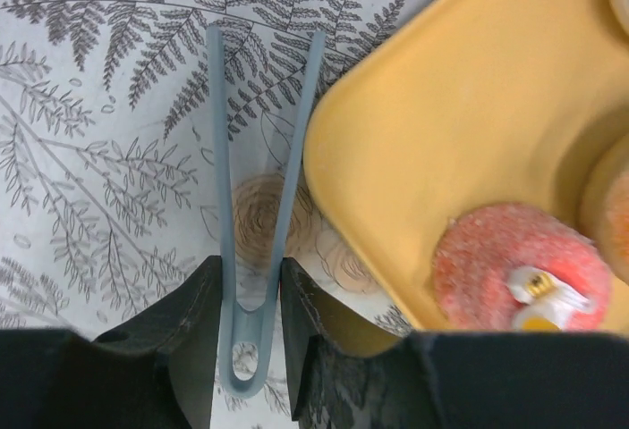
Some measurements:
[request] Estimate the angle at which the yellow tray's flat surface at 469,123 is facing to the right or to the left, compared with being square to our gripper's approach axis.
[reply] 3 deg to the left
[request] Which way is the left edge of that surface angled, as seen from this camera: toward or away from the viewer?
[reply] toward the viewer
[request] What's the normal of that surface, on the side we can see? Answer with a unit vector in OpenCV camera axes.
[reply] (0.11, 0.13, -0.99)
